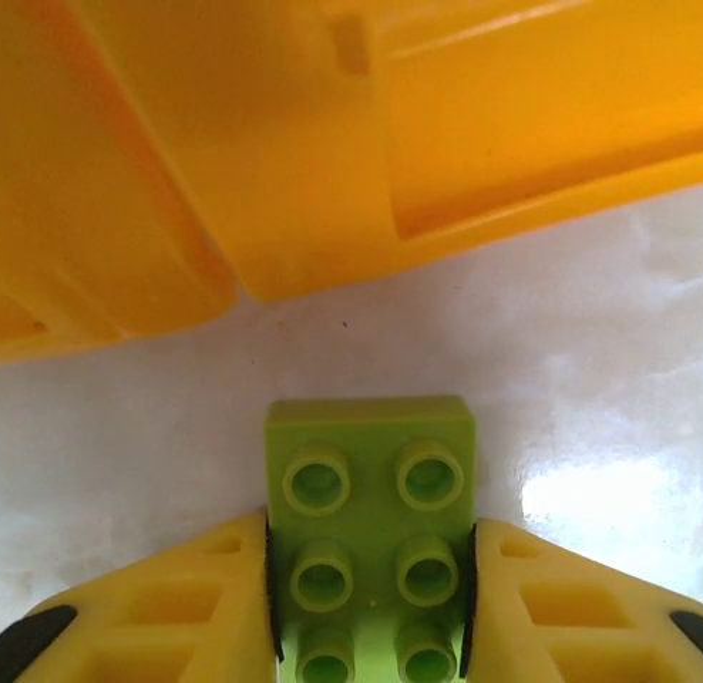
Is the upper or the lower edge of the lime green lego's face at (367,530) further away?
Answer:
the lower edge
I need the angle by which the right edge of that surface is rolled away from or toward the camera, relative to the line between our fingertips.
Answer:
away from the camera by 1°
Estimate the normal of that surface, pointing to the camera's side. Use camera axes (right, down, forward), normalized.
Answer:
[-0.02, 0.18, -0.98]
